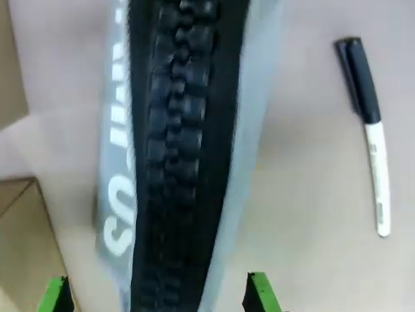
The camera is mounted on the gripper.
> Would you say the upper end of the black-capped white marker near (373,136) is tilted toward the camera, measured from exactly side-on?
Yep.
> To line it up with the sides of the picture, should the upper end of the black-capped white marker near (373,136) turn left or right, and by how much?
Turn it right by 11°.
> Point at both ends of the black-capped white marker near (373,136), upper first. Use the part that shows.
(346,38) and (386,236)
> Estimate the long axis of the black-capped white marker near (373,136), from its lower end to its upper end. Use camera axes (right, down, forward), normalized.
(-0.45, -0.79, -0.42)
